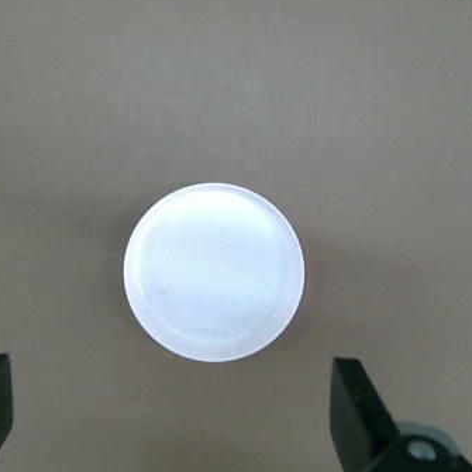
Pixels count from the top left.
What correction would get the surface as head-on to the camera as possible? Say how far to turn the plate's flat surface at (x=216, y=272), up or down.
Turn it up by 14 degrees
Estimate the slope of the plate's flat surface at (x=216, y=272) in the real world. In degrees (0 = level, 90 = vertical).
2 degrees
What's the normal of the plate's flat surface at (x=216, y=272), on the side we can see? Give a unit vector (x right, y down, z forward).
[0.01, 0.18, -0.98]
